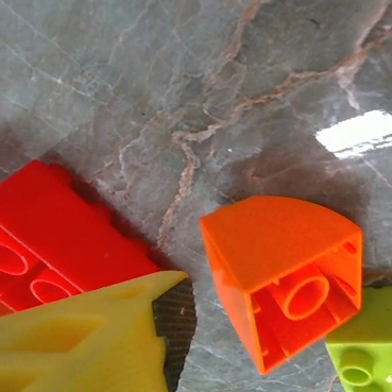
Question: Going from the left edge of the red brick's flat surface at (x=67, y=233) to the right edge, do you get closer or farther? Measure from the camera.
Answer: farther

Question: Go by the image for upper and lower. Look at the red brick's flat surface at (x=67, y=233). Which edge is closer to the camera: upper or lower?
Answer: lower

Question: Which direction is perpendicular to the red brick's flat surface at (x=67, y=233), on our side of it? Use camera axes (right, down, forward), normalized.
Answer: [0.61, -0.35, -0.71]

